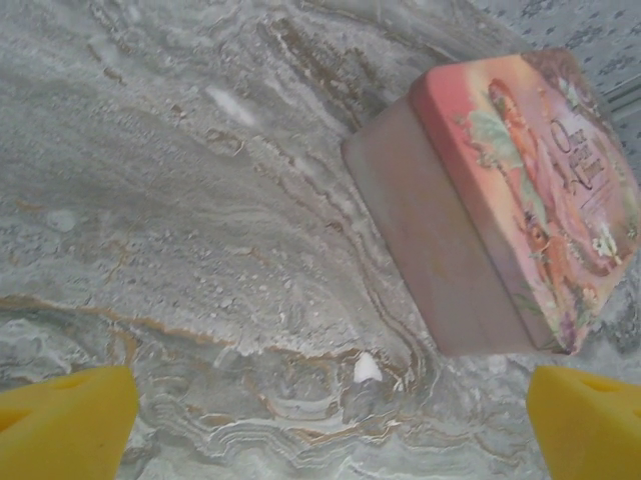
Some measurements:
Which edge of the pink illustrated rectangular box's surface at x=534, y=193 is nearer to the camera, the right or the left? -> left
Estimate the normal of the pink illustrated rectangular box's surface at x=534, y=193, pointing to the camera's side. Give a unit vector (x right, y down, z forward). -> x=0.54, y=-0.27, z=-0.80
